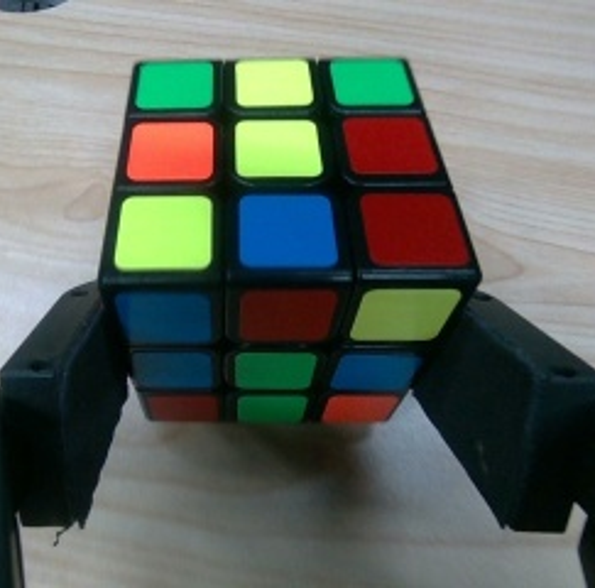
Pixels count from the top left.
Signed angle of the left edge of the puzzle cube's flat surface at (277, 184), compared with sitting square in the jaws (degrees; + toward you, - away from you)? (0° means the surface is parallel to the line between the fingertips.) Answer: -2
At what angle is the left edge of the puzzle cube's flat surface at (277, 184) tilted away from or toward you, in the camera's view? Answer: 5° toward
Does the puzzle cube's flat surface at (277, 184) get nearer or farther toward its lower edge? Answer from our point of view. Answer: Nearer
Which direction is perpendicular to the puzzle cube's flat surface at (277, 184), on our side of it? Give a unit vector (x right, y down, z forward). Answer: (0.10, -0.49, -0.87)
